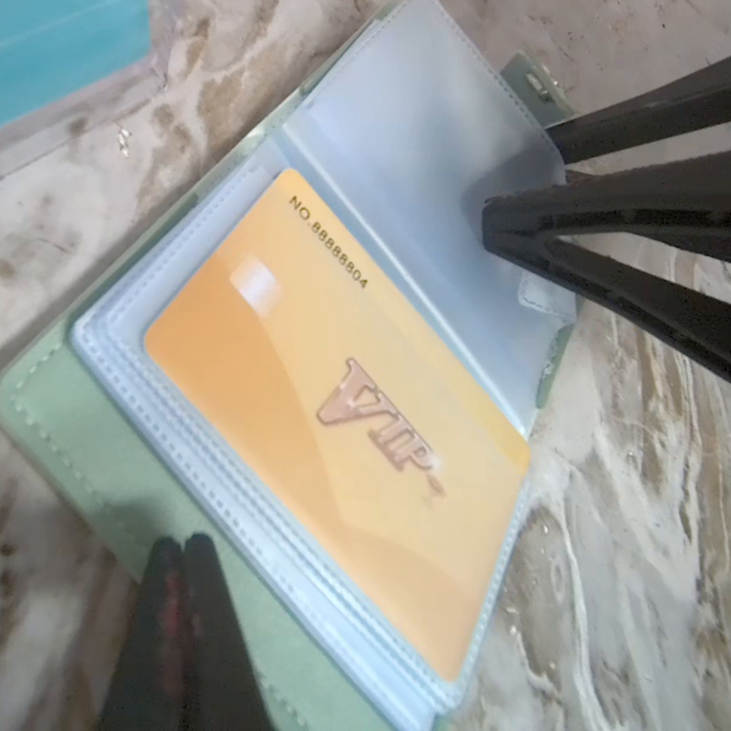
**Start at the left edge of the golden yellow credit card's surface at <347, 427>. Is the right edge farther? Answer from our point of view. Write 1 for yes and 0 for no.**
1

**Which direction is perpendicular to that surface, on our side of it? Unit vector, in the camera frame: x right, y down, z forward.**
x=0.67, y=-0.15, z=-0.73

